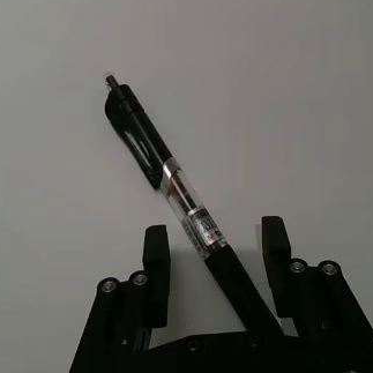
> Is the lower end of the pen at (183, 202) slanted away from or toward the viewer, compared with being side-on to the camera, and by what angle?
toward by 12 degrees
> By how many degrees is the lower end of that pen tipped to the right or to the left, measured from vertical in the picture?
right by 33 degrees
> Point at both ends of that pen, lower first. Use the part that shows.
(274, 340) and (103, 78)
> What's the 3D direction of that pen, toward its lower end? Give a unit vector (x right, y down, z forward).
(0.55, 0.81, -0.22)
